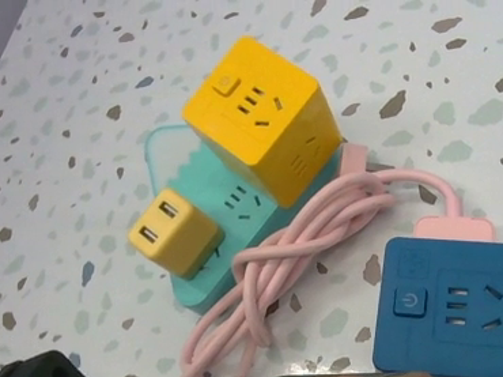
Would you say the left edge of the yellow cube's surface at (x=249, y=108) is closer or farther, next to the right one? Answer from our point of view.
Farther.

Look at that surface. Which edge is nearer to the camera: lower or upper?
The lower edge.

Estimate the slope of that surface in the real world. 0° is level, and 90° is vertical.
15 degrees.

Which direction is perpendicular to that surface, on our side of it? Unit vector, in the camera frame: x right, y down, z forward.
[-0.34, -0.39, -0.86]

